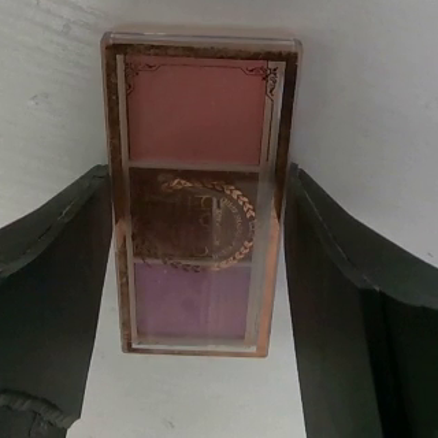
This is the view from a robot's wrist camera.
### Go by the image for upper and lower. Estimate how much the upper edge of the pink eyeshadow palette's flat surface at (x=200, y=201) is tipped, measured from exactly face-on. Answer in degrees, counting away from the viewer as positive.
-35

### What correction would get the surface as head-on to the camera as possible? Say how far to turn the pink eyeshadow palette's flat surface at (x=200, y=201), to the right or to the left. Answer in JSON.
{"turn": "right", "degrees": 5}

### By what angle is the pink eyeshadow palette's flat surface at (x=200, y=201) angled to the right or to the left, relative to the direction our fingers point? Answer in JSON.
{"direction": "left", "degrees": 2}

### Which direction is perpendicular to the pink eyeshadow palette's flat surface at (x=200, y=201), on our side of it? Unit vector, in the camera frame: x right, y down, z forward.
x=-0.04, y=0.59, z=-0.80

